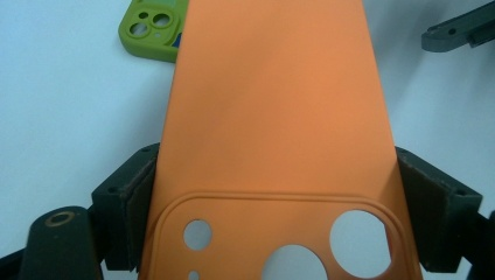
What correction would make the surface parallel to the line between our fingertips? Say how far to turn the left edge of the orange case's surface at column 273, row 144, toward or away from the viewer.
Turn it 1 degree toward the viewer.
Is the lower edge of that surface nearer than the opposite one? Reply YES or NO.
YES
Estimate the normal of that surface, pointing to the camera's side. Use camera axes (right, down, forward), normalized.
x=-0.01, y=-0.36, z=-0.93
